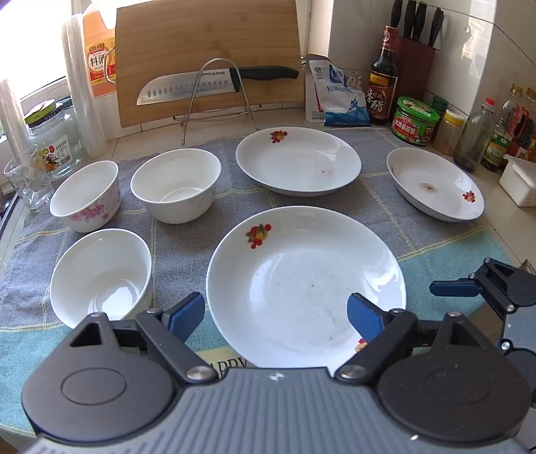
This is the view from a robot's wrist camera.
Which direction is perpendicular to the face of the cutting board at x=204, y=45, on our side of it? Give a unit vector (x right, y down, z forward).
[0.30, 0.36, -0.88]
